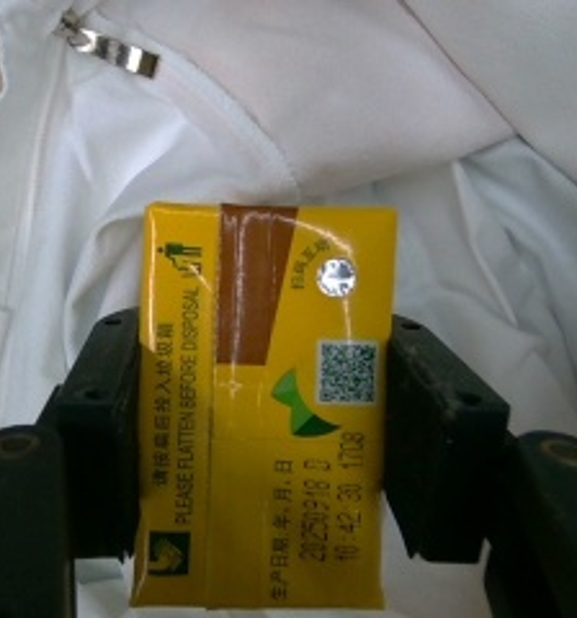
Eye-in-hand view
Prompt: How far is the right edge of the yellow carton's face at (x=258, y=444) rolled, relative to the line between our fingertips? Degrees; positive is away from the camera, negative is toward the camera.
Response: 1

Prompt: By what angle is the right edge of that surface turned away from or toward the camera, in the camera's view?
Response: 7 degrees away from the camera

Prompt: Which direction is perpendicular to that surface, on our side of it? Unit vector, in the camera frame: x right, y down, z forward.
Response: x=0.18, y=-0.02, z=-0.98

